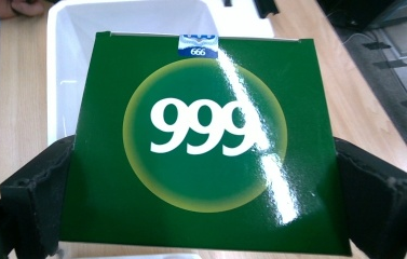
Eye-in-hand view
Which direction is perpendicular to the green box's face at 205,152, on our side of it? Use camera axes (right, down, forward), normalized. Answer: [0.10, -0.29, -0.95]
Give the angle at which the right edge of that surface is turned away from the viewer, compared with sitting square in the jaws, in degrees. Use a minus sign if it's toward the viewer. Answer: 0
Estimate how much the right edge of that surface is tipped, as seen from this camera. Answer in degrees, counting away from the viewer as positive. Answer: 7
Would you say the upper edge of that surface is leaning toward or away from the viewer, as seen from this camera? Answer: away from the viewer
